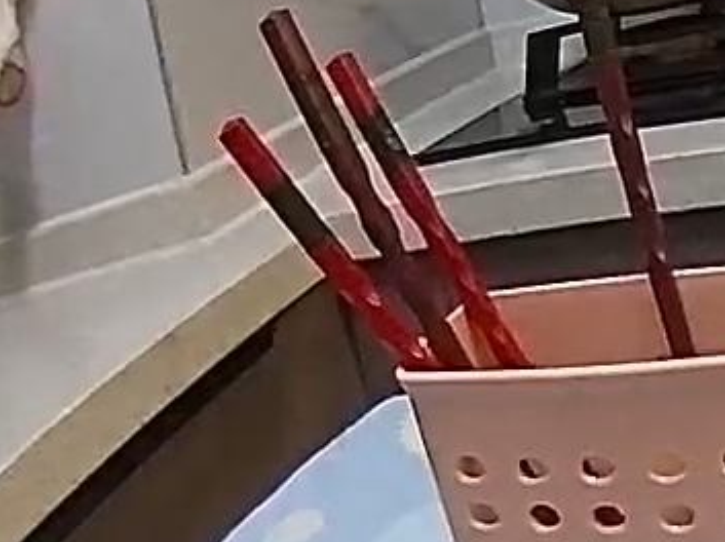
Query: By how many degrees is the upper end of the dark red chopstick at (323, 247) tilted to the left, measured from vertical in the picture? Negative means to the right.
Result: 39
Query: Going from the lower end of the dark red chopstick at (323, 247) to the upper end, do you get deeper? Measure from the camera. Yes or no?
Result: No
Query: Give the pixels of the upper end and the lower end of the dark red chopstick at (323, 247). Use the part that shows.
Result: (225, 121) and (425, 371)
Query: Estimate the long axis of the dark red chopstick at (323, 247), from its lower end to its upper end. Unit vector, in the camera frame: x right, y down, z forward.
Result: x=-0.64, y=-0.74, z=-0.22
